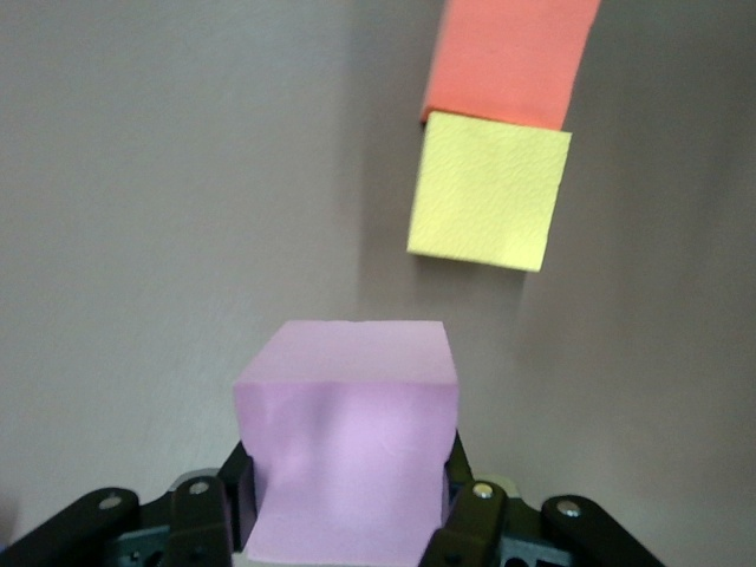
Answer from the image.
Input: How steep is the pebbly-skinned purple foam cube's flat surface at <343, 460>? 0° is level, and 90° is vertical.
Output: 6 degrees.
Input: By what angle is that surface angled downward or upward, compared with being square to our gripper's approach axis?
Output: Down by 5 degrees.
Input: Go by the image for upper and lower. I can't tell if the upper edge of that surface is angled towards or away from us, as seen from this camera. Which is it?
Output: Towards.
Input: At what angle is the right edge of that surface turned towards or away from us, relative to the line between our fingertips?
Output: Towards by 1 degree.
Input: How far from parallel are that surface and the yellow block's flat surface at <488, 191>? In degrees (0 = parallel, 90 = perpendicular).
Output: 4 degrees.
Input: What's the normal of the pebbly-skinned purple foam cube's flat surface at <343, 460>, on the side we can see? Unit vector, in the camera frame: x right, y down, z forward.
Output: [-0.02, 0.17, -0.98]
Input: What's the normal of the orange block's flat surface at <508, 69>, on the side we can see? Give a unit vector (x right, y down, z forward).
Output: [-0.03, 0.24, -0.97]
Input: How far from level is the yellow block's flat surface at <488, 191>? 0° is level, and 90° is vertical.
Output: 4 degrees.
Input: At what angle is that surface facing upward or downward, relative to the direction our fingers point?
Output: Down by 10 degrees.
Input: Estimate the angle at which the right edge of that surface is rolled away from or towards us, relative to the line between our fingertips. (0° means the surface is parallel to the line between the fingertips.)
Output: Towards by 1 degree.
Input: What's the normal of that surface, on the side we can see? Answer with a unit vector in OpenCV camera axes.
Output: [-0.02, 0.25, -0.97]
